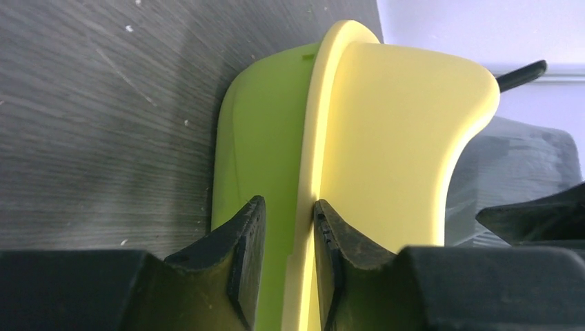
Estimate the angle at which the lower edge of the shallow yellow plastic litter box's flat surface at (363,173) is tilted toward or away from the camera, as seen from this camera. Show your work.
Normal (right, down, forward): x=-0.16, y=-0.10, z=-0.98
Result: Toward the camera by 4°
